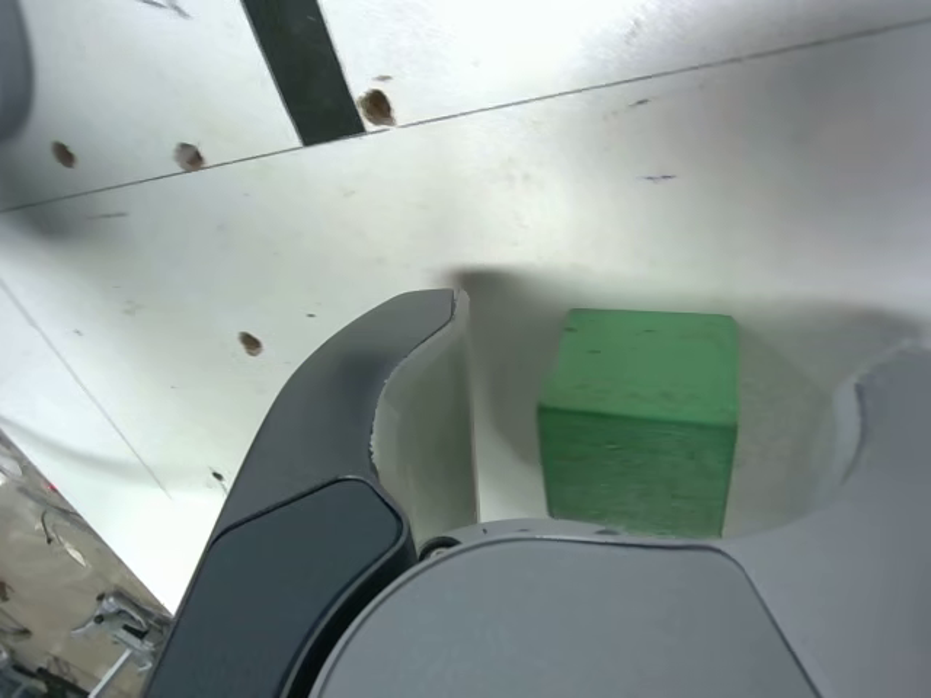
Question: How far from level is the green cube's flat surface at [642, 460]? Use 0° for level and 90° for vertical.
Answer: 5 deg

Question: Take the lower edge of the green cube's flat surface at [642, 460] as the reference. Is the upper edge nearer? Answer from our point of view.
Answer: yes

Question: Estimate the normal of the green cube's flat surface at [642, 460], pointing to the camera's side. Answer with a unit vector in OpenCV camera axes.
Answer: x=-0.28, y=0.52, z=-0.81

